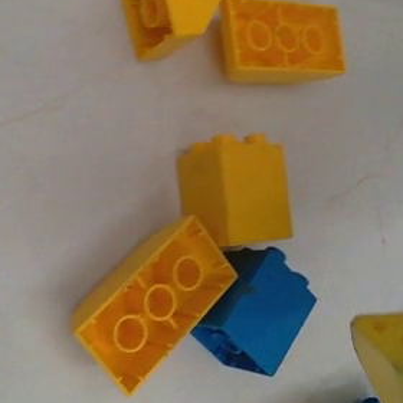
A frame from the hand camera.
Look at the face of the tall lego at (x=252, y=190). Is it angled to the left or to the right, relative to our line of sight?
Right.
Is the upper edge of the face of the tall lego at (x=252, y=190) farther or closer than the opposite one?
Farther.
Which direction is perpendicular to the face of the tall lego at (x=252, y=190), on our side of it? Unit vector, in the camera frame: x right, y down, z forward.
x=0.54, y=-0.11, z=-0.83
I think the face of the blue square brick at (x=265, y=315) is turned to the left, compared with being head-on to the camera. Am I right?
No.
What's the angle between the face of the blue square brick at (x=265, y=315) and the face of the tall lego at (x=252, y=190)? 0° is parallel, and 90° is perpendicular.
1°.
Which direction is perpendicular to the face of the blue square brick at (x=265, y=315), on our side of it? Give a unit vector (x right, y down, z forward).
x=0.56, y=-0.11, z=-0.82
